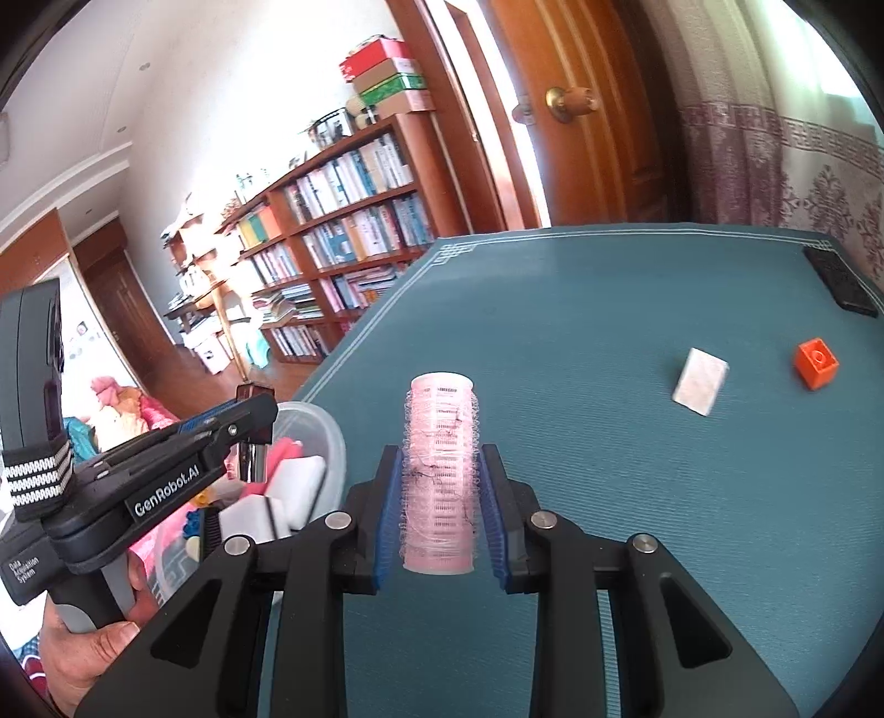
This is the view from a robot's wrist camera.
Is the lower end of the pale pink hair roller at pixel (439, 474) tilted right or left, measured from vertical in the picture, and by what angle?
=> left by 3°
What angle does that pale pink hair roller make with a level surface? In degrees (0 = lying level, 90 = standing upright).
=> 21°
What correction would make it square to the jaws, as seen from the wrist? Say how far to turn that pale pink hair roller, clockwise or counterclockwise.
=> turn it counterclockwise by 4°
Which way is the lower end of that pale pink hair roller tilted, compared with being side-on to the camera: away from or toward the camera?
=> toward
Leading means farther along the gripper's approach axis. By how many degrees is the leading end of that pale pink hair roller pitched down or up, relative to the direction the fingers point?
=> up by 46°
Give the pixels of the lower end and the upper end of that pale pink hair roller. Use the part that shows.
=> (434, 575) and (444, 372)
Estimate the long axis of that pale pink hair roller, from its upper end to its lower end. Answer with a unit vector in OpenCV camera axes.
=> (-0.04, 0.86, -0.51)
